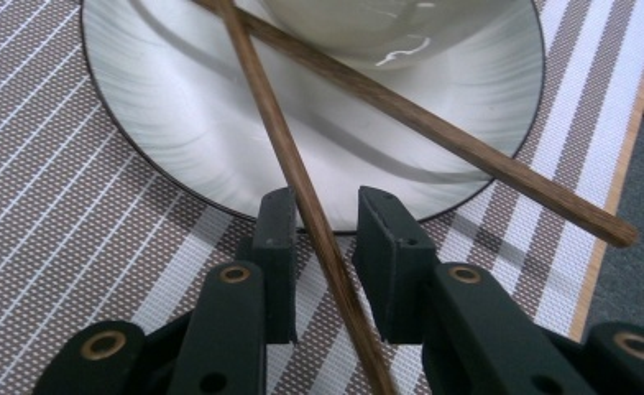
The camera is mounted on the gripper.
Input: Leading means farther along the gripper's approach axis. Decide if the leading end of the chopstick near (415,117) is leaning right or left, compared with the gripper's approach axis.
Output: left
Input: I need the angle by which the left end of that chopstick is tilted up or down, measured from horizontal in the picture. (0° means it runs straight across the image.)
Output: 30 deg up
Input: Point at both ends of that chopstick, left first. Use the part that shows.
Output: (236,15) and (633,242)
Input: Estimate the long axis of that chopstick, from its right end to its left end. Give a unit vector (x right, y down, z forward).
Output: [-0.85, -0.53, 0.05]
